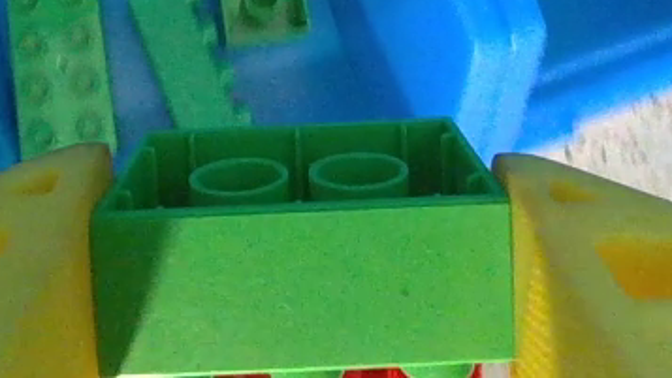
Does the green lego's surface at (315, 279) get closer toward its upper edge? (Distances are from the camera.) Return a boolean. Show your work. Normal (right, down, forward): (0.10, 0.28, -0.96)
Result: True
